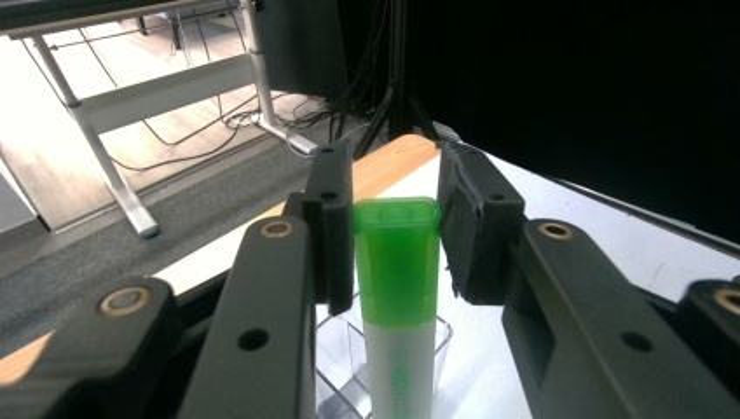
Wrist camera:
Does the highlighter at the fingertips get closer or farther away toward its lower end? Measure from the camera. farther away
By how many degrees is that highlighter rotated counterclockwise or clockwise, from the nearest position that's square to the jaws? counterclockwise by 3°
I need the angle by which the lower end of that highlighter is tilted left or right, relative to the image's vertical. right by 1°
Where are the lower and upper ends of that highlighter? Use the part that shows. (402, 418) and (397, 197)
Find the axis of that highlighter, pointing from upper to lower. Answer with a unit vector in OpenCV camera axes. (0.06, 0.88, 0.47)
